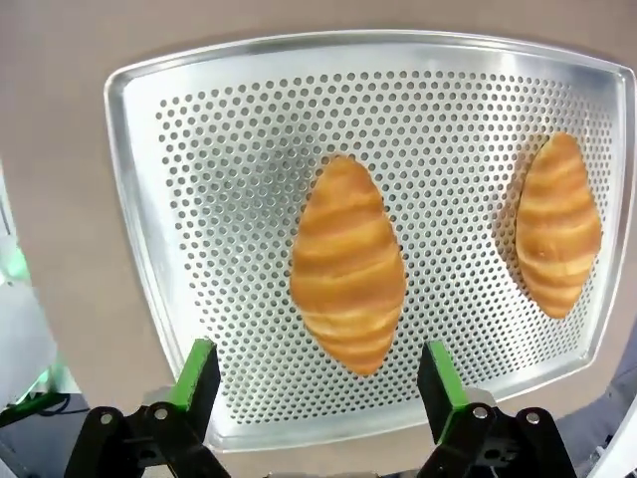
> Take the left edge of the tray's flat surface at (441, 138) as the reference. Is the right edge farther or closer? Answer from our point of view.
Farther.
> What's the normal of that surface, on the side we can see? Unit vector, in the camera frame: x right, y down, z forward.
x=0.10, y=0.32, z=-0.94
